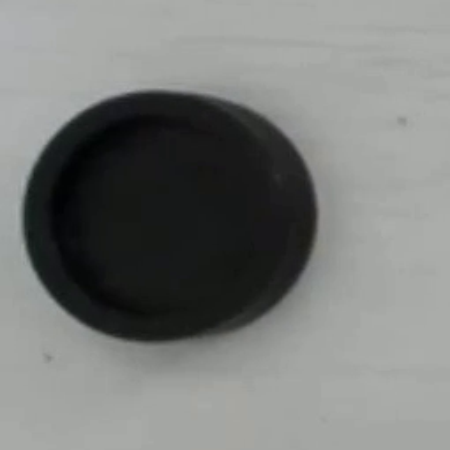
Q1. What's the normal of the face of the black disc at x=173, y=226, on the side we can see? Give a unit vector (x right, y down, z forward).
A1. x=-0.53, y=-0.01, z=-0.85

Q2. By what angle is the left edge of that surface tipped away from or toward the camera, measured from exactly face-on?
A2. 34 degrees away from the camera.

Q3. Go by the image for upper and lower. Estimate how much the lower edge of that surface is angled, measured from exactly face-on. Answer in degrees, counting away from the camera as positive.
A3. 0

